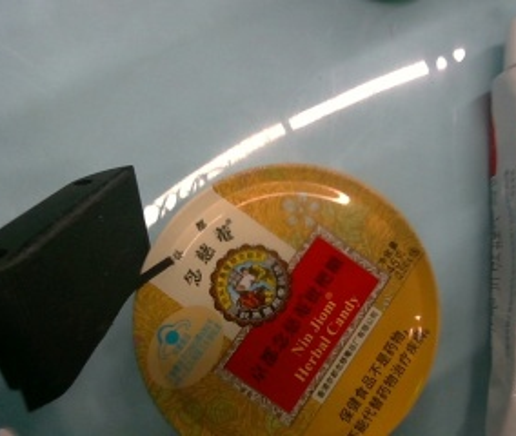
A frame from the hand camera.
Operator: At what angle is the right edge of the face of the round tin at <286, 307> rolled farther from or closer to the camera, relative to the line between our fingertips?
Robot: farther from the camera by 6°
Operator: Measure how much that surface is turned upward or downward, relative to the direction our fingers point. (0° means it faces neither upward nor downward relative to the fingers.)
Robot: upward by 23°
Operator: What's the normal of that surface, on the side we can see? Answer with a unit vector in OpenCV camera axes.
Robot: x=-0.04, y=-0.10, z=-0.99
